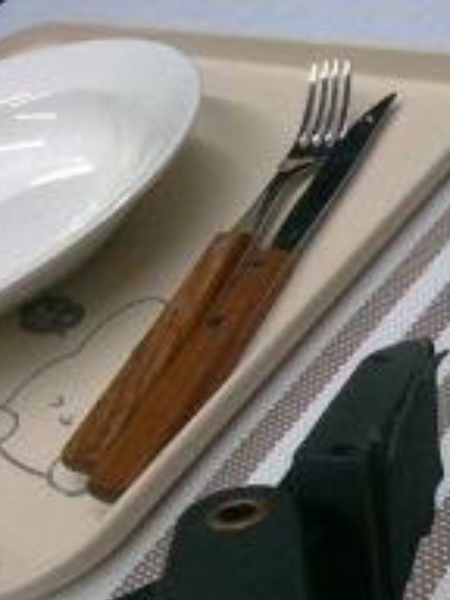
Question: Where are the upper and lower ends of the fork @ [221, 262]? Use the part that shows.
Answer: [361, 74] and [70, 466]

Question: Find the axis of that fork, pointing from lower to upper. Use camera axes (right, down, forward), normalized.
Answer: x=0.45, y=-0.70, z=0.56

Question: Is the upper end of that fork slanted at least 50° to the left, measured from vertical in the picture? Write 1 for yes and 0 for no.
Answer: 0

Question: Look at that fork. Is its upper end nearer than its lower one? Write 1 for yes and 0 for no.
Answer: 0

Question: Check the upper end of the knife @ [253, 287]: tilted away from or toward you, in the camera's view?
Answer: Away

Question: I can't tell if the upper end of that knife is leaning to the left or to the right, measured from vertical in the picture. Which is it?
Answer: Right

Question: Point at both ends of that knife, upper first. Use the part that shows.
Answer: [392, 93] and [103, 499]

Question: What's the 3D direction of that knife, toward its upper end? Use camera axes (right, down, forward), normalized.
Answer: x=0.49, y=-0.71, z=0.51

